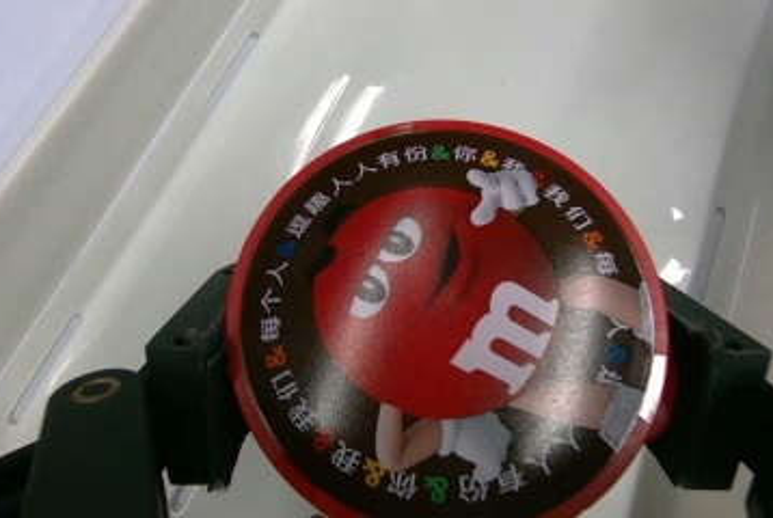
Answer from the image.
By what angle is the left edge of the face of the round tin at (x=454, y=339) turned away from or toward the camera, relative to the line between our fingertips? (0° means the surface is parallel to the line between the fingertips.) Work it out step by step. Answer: Normal (right, down, forward): x=-0.04, y=-0.30, z=-0.95
Line between the fingertips: x=1.00, y=0.00, z=0.00
Result: Away by 2°.
